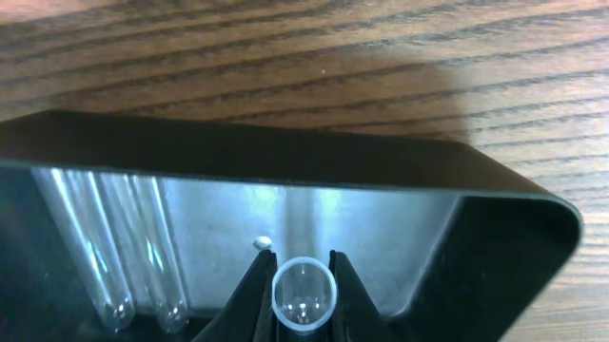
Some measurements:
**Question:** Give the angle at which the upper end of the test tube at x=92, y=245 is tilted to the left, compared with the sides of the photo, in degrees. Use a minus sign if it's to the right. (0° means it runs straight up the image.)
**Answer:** 22

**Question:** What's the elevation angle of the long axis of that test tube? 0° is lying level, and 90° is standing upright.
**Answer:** 1 degree.

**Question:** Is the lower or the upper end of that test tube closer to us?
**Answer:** The upper end.

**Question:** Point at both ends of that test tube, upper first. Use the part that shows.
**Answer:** x=59, y=163 and x=124, y=327

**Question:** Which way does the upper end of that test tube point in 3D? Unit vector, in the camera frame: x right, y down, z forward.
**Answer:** x=0.08, y=-0.85, z=-0.53

